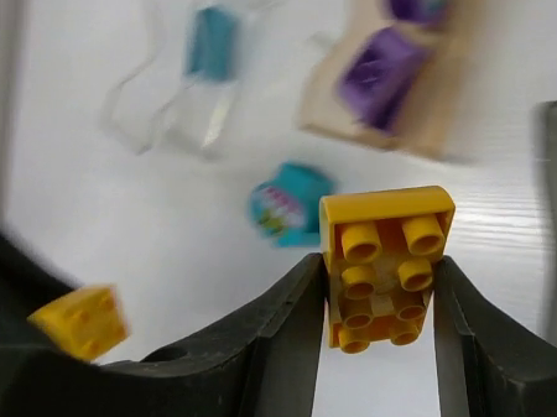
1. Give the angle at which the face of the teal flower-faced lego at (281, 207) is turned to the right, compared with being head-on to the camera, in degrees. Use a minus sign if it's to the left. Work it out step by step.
Normal (right, down, forward): x=-0.69, y=-0.07, z=-0.72
Result: -43
